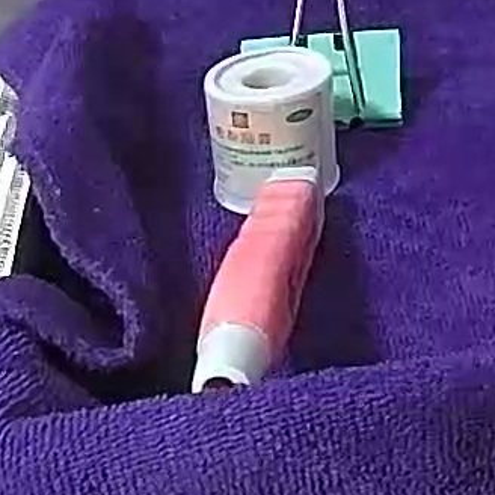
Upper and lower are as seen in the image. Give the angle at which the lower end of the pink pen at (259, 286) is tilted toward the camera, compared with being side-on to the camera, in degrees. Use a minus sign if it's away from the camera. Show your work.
Ends: lower (220, 399); upper (301, 175)
Axis, upper to lower (right, down, forward): [-0.17, 0.42, -0.89]
Result: 63
